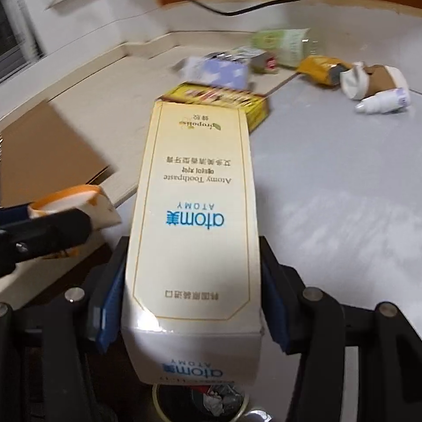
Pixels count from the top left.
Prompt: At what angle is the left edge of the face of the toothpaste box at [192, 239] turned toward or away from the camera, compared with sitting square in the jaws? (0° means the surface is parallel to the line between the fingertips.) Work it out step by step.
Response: Normal (right, down, forward): x=0.06, y=-0.45, z=-0.89
Line between the fingertips: x=1.00, y=0.00, z=0.07
Result: 0°.

